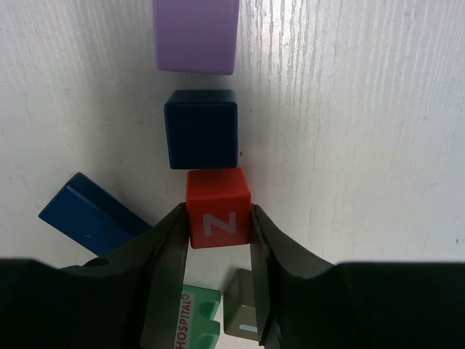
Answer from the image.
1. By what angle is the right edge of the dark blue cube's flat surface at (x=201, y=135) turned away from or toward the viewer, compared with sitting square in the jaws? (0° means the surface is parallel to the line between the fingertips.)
away from the viewer by 3 degrees
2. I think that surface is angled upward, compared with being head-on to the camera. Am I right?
no
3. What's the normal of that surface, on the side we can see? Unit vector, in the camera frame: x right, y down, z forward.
[0.04, 0.42, -0.90]
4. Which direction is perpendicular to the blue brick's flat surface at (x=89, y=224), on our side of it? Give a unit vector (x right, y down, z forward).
[0.04, 0.38, -0.92]
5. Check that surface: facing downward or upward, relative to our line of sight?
downward
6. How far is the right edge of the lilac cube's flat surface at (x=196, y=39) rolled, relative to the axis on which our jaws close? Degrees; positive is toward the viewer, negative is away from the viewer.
-4
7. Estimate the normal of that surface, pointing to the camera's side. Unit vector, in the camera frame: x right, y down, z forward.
[0.06, 0.46, -0.89]
